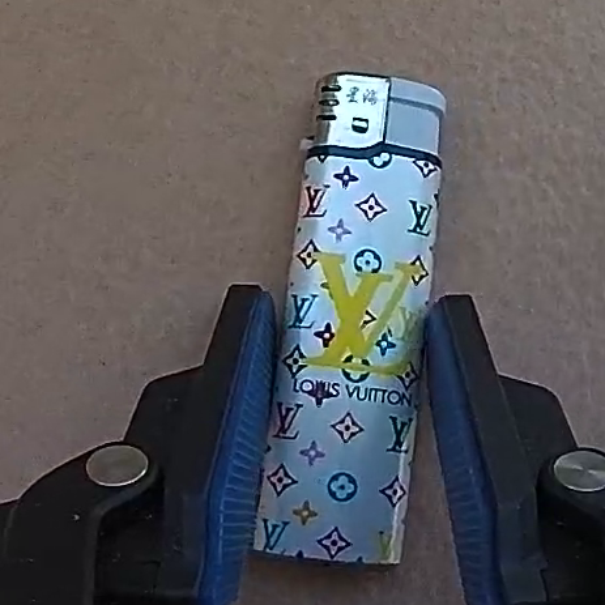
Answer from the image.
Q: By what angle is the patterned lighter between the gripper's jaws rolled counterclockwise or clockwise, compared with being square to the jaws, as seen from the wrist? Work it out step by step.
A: Ends: upper 381,76; lower 325,561
Axis, lower to upper (right, down, forward): (0.13, -0.97, 0.22)
Fingers: (0.04, -0.49, 0.87)
Result: clockwise by 9°
